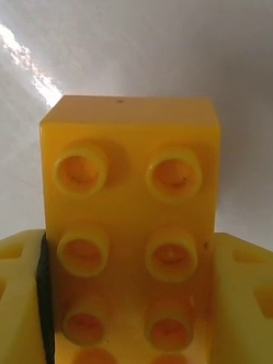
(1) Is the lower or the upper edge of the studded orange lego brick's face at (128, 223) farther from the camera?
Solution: Lower.
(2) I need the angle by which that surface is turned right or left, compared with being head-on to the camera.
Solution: Left by 3°.
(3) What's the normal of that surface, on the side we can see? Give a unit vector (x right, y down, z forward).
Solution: [-0.04, 0.41, -0.91]
